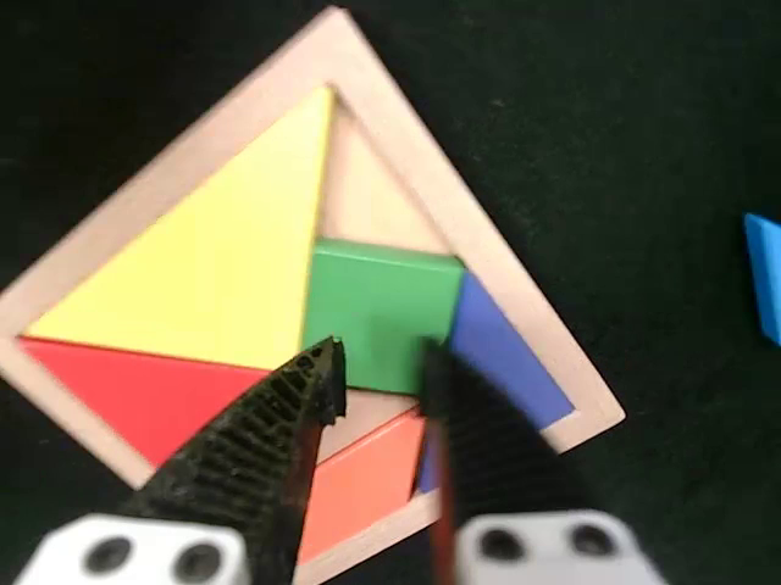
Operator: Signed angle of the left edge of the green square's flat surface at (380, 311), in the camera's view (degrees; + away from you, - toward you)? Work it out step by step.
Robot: Normal (right, down, forward): (-0.06, 0.39, -0.92)
Result: 5
